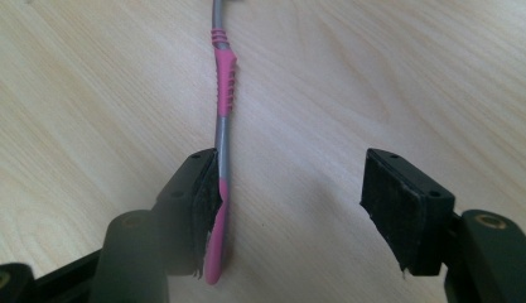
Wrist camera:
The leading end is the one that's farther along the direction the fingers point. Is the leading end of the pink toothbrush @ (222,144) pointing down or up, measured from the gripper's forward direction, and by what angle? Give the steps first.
Ends: upper (225,0); lower (220,284)
Axis, lower to upper (right, down, forward): (-0.01, -0.98, 0.20)
Fingers: (0.01, -0.31, 0.95)
Result: up by 61°
